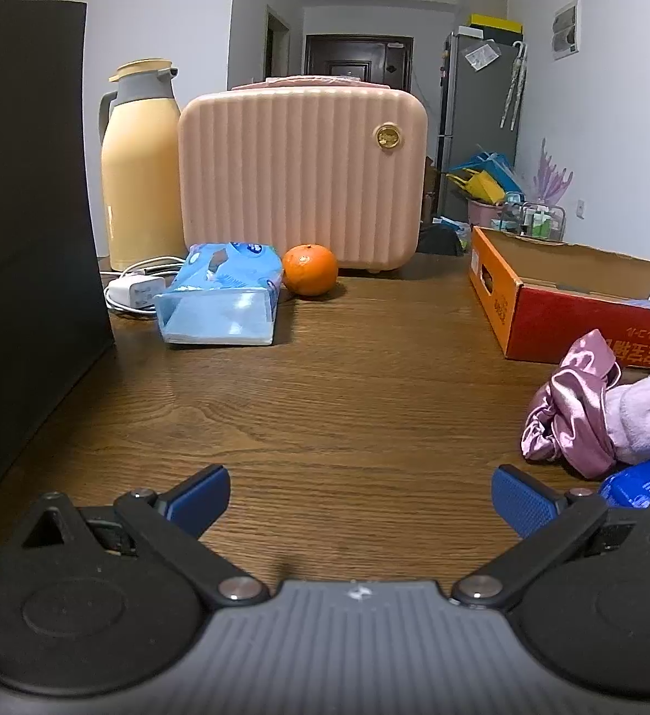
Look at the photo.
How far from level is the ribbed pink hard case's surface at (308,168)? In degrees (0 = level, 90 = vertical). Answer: 90 degrees.
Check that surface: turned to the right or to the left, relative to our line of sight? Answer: Left.
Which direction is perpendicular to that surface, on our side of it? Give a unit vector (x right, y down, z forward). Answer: x=-0.10, y=0.52, z=-0.85
